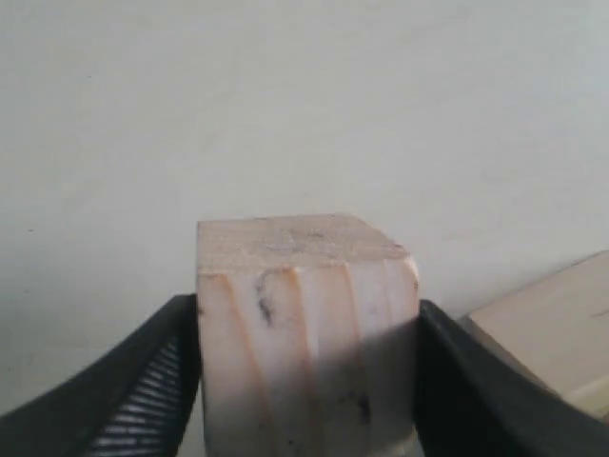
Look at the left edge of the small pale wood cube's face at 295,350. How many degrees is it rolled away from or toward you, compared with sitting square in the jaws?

toward by 11°

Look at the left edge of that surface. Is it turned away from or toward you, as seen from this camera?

toward

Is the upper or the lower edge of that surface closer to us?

upper

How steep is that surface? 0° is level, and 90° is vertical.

7°

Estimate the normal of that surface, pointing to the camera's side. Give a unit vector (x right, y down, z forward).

x=0.19, y=0.19, z=-0.96

